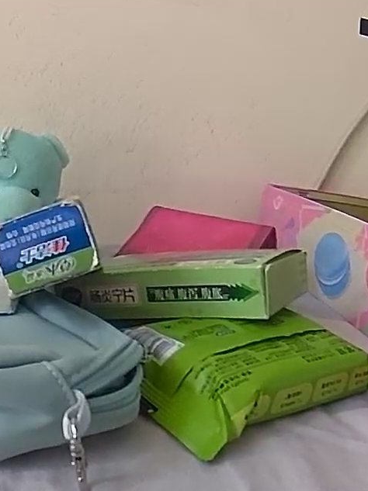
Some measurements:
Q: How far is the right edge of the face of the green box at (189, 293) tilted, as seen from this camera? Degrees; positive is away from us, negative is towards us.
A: -24
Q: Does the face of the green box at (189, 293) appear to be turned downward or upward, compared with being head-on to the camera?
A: Down.
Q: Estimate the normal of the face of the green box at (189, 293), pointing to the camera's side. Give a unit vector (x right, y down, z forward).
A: (-0.41, 0.11, -0.91)
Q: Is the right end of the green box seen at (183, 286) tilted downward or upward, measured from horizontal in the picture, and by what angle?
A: Up by 3 degrees.
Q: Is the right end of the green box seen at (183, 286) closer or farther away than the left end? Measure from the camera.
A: Closer.
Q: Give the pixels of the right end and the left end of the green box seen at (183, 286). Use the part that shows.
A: (308, 283) and (57, 296)
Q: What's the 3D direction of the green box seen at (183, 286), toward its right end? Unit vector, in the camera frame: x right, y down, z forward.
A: (0.93, -0.10, -0.36)
